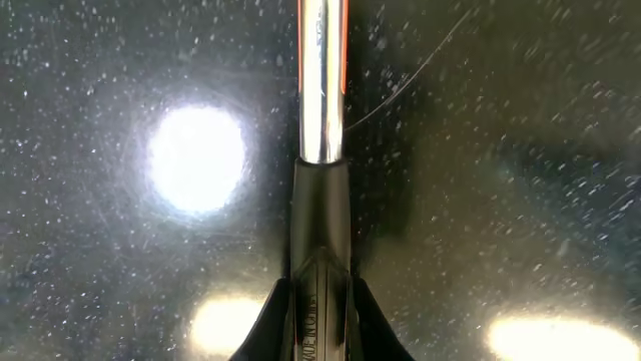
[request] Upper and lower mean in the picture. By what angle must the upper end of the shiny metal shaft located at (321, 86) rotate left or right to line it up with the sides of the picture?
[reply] 0°
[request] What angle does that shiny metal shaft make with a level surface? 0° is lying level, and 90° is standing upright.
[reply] 2°
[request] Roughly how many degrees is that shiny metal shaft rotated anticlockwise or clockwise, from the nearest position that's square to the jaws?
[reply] anticlockwise by 1°
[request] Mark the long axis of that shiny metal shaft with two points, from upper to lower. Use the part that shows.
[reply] (321, 0) and (321, 162)
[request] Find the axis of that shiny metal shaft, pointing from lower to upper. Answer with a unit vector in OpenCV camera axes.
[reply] (0.00, -0.96, -0.27)
